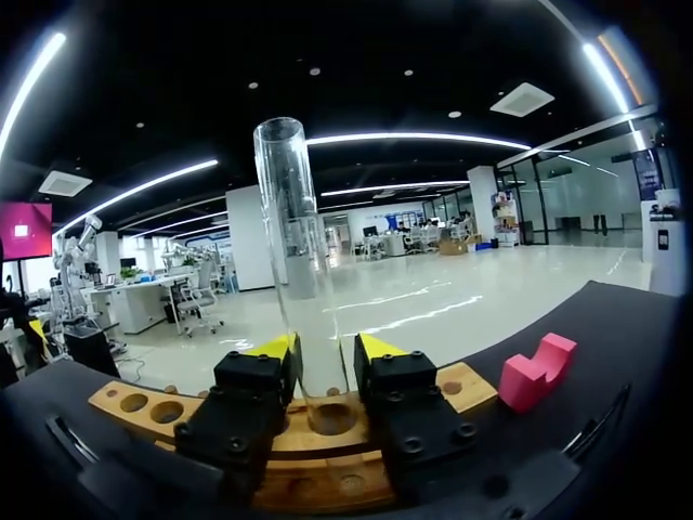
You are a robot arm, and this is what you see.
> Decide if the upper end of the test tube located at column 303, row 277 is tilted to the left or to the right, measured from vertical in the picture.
to the left
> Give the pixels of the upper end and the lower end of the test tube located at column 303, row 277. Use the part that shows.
column 277, row 118 and column 340, row 433
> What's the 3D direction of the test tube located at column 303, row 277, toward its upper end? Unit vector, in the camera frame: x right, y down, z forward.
[-0.20, -0.98, 0.02]
